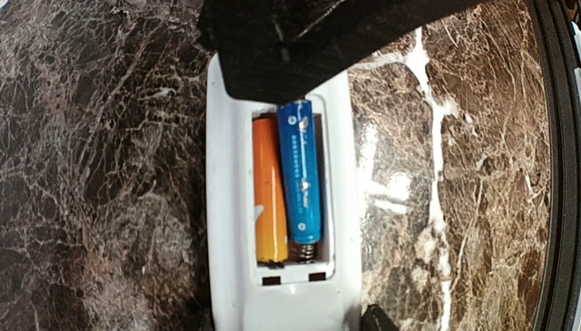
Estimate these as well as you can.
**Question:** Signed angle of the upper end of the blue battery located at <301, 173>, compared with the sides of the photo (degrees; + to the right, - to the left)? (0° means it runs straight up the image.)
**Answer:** -3

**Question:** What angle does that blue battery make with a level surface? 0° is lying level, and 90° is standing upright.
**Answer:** 9 degrees.

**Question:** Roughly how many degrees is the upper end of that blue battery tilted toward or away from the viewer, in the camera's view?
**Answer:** 0 degrees.

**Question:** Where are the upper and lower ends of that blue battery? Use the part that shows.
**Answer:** <297, 101> and <304, 244>

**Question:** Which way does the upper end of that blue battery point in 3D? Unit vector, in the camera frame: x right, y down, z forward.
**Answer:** x=-0.05, y=-1.00, z=0.02

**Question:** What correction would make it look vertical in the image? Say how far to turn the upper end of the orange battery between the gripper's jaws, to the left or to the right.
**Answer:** Turn it 3 degrees to the right.

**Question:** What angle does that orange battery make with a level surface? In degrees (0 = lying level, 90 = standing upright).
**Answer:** 2 degrees.

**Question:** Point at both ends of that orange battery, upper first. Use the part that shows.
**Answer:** <265, 118> and <273, 262>

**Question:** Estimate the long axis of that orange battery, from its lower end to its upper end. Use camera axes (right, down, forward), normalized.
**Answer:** x=-0.07, y=-0.99, z=0.14

